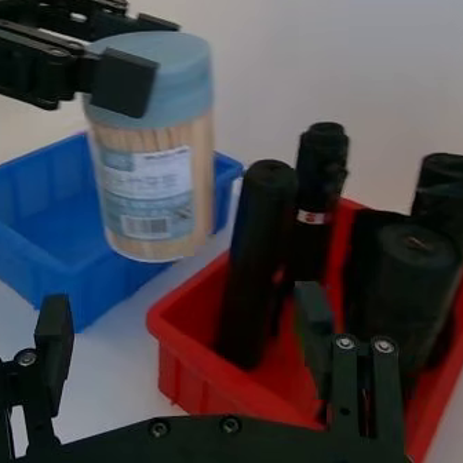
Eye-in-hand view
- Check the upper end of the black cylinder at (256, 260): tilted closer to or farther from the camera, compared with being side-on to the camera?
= closer
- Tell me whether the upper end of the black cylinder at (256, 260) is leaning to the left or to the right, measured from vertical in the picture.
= right
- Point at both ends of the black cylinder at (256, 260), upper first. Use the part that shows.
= (272, 159) and (238, 367)
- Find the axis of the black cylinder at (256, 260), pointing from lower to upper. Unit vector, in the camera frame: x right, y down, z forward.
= x=0.12, y=-0.81, z=-0.58
